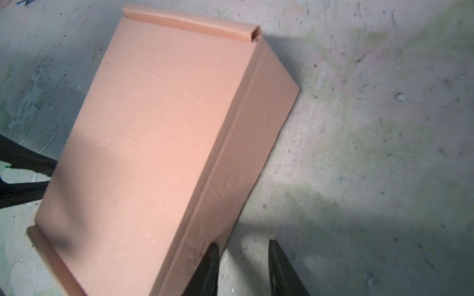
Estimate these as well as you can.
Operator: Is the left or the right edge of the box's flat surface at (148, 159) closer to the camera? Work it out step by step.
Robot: Normal (right, down, forward): (-0.37, -0.21, -0.91)
Result: Right.
